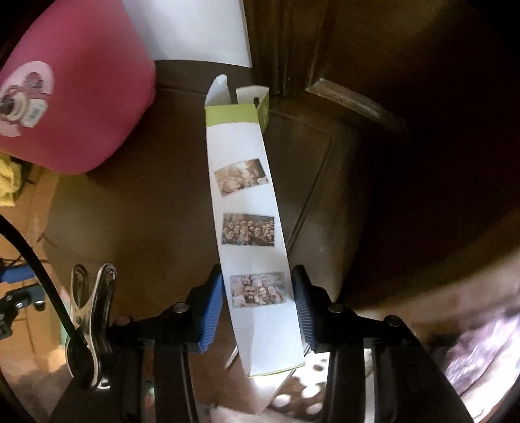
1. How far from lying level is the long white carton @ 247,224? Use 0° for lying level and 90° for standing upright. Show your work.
Ends: upper 228,74; lower 271,373
Axis, lower to upper (right, down, forward): (-0.16, -0.95, 0.29)
Up: (-0.03, -0.16, -0.99)
Result: 7°
